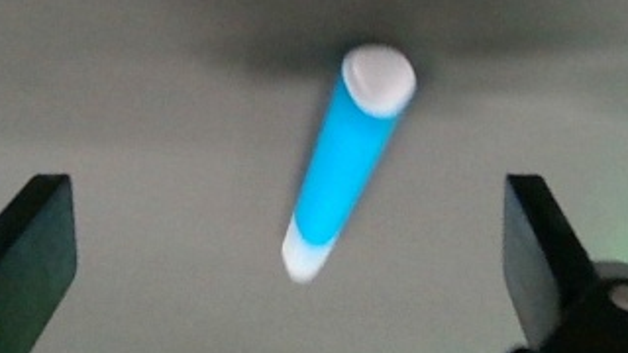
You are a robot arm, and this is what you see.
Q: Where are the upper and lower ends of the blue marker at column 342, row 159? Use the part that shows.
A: column 390, row 47 and column 291, row 279
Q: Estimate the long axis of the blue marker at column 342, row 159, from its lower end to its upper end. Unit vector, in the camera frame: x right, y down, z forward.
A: (0.15, -0.38, -0.91)
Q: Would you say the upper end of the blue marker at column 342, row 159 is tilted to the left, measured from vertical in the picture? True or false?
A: false
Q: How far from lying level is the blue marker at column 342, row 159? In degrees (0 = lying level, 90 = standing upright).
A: 0°
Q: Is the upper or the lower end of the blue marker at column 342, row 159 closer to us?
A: upper
